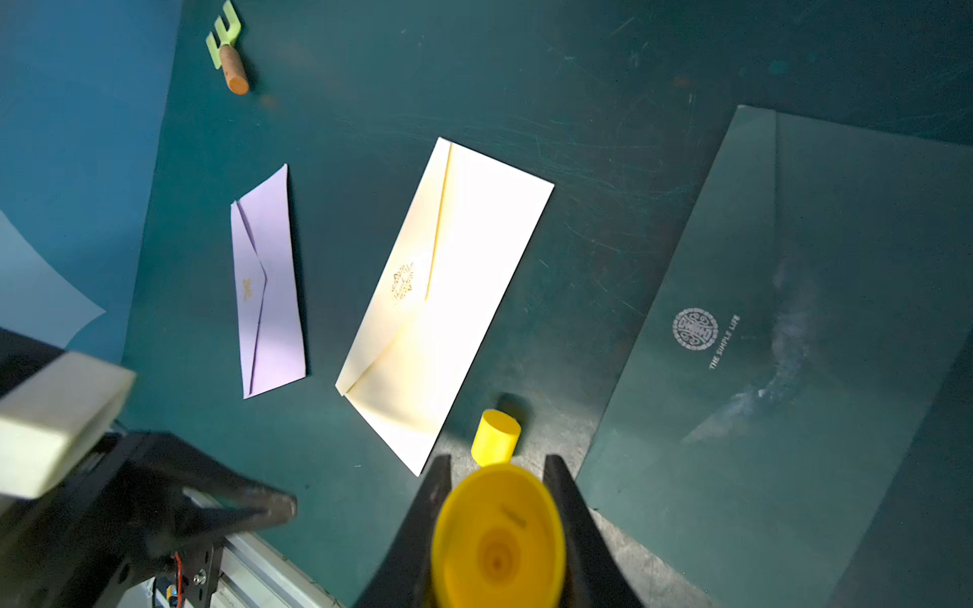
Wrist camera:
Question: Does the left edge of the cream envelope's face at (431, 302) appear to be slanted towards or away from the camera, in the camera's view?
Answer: Away

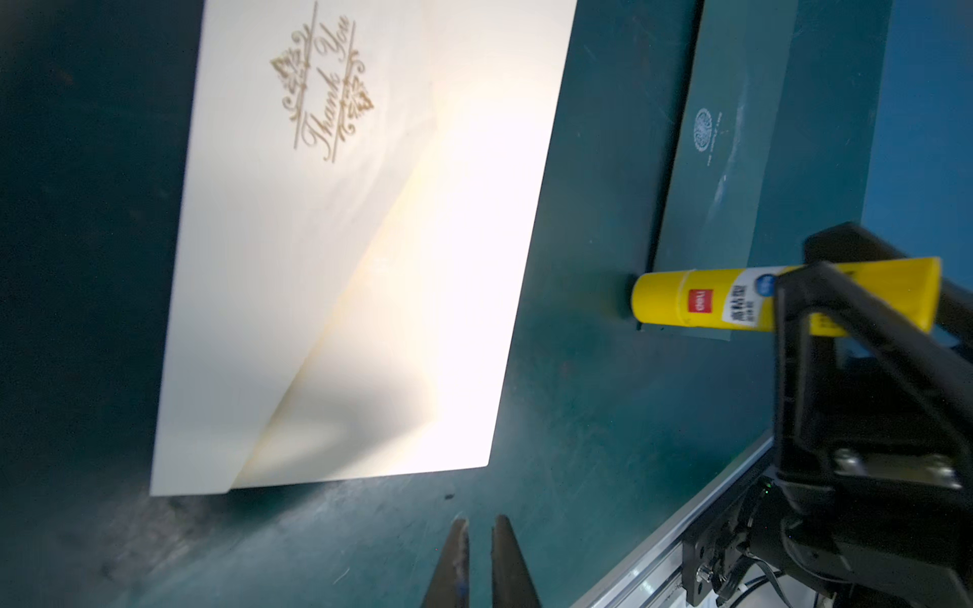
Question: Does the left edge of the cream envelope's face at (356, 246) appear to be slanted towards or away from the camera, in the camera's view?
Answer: Towards

